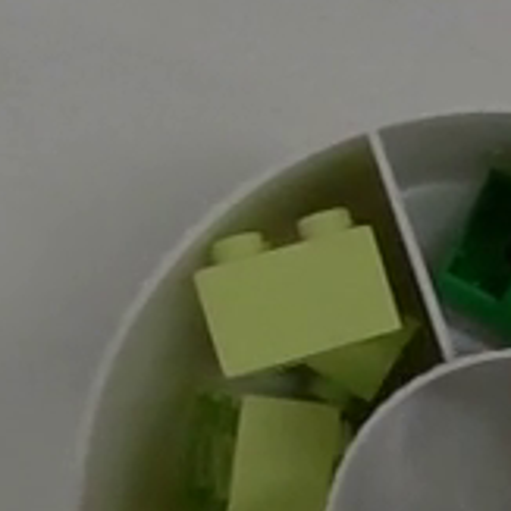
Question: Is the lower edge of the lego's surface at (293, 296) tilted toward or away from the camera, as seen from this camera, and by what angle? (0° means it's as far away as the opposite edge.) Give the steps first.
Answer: Normal (right, down, forward): (-0.16, -0.09, -0.98)
Result: 4° toward

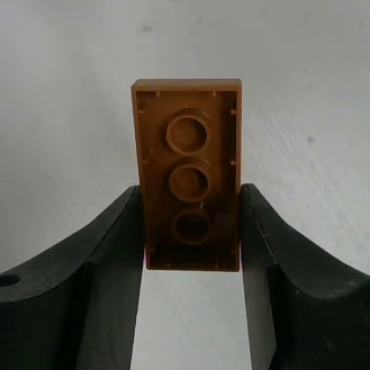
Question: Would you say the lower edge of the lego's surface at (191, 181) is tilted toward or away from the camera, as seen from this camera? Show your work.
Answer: Normal (right, down, forward): (-0.06, 0.43, -0.90)
Result: away

